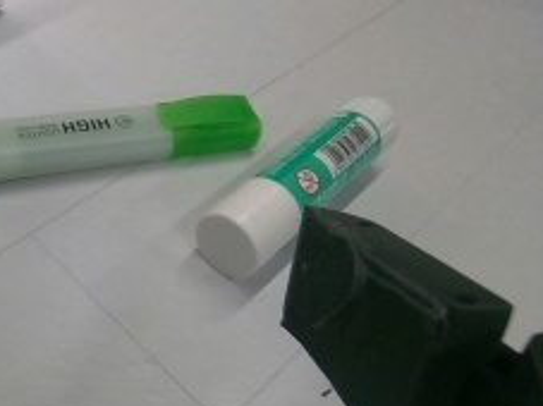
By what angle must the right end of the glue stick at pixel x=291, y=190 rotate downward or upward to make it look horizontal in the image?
turn it 40 degrees downward

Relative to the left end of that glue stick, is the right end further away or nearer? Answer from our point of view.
further away

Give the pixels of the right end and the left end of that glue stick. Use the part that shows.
x=390, y=107 and x=207, y=260

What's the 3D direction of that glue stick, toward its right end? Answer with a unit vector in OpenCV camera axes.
x=0.56, y=-0.49, z=0.67

